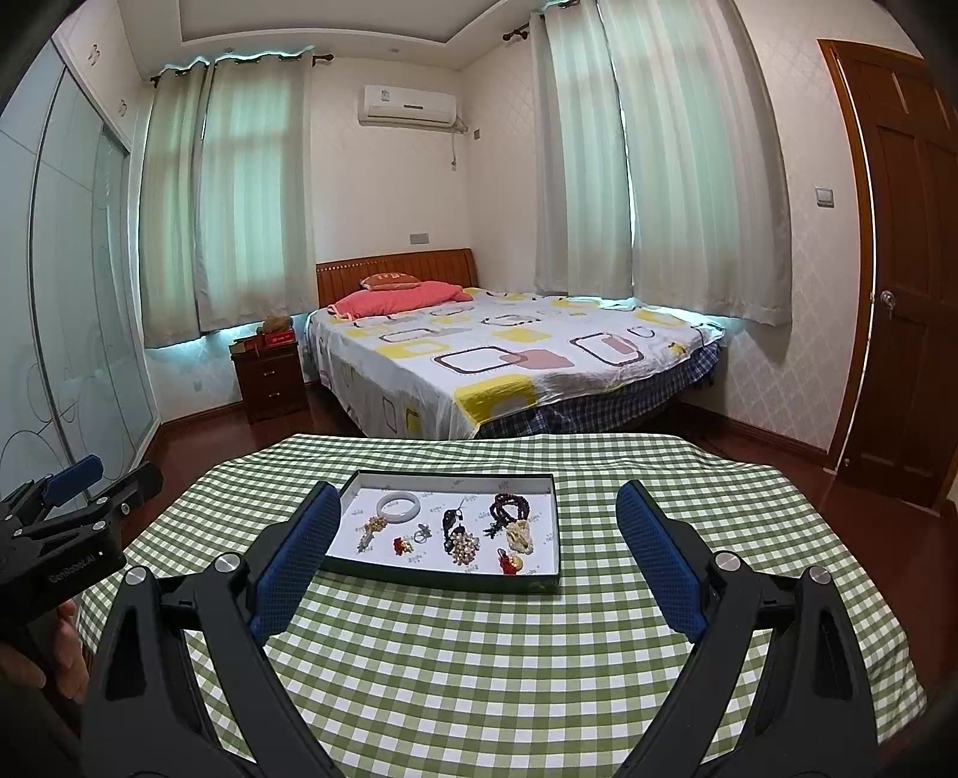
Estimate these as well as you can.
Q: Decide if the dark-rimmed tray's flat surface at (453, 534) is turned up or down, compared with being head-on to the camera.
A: up
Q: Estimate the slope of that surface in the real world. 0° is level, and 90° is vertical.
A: 1 degree
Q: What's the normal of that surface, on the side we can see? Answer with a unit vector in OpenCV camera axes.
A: [-0.07, -0.93, -0.36]
